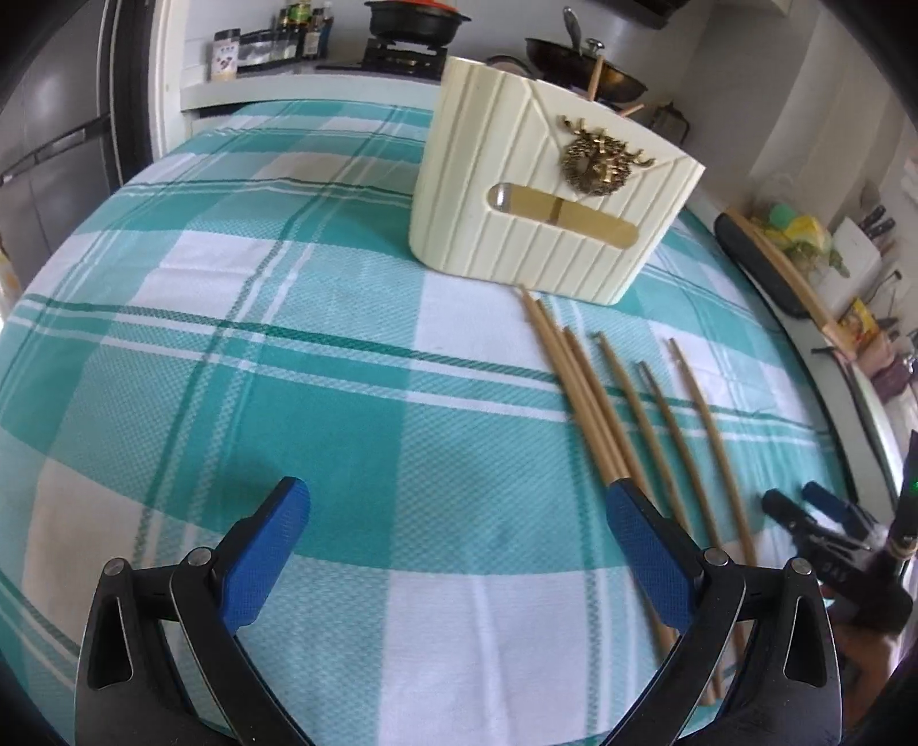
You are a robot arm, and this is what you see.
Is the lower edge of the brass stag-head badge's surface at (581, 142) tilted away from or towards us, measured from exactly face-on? away from us
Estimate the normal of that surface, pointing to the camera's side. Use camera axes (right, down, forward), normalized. x=0.03, y=0.79, z=-0.61
